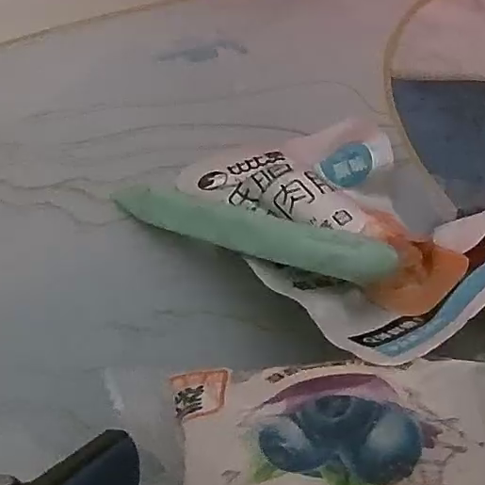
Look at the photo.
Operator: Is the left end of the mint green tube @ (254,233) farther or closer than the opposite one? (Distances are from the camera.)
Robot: farther
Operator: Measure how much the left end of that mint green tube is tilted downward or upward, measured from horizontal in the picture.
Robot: up by 16 deg
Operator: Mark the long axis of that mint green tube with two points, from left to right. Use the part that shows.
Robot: (113,194) and (396,272)
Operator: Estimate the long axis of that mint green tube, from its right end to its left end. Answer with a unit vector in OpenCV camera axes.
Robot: [-0.80, -0.23, 0.56]
